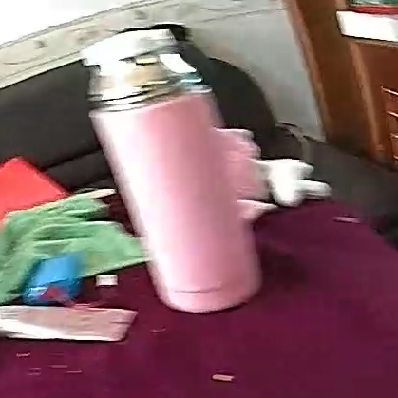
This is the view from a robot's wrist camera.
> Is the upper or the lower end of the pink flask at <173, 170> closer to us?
the upper end
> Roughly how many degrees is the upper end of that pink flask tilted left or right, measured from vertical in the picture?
left by 18°
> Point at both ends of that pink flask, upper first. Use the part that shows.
<120, 33> and <213, 312>
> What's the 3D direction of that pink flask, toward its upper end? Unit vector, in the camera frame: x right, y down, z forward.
x=-0.23, y=-0.93, z=-0.29
